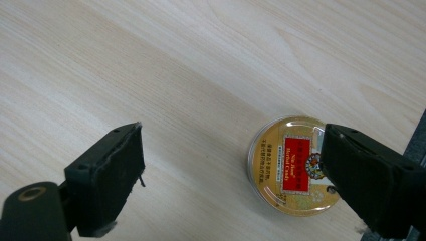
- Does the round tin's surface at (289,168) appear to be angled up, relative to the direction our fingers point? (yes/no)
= yes
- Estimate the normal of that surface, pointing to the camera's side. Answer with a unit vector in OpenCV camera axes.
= x=0.06, y=-0.10, z=-0.99
